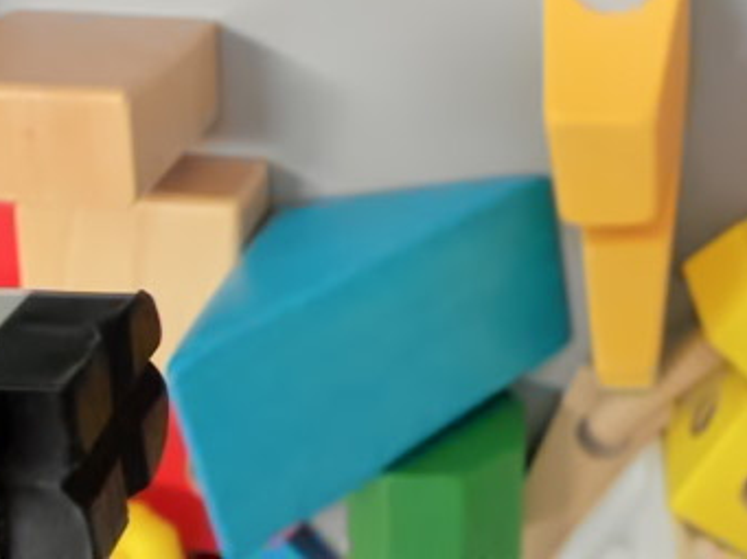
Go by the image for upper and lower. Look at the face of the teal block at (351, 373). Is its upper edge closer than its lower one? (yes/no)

yes

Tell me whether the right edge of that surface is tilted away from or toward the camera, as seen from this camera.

away

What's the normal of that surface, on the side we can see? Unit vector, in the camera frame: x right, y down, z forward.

x=0.53, y=0.23, z=-0.81

